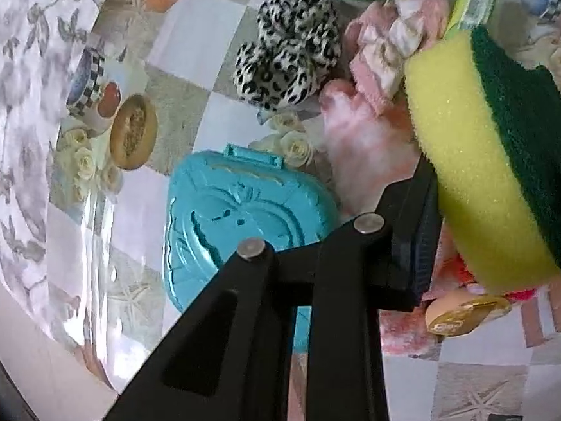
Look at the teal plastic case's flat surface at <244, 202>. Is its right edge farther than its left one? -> no
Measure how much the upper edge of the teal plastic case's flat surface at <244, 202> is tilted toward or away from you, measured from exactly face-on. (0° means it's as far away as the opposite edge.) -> 10 deg away from me
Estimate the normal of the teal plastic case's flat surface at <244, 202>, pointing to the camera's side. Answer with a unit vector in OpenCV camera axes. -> [-0.22, -0.14, -0.97]
